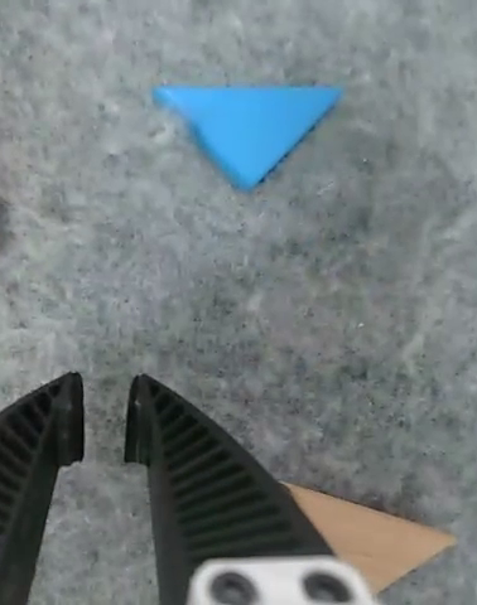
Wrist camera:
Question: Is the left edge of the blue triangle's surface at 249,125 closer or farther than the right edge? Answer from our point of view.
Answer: Closer

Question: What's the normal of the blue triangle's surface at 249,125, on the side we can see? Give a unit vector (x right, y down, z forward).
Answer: x=0.30, y=0.03, z=-0.95

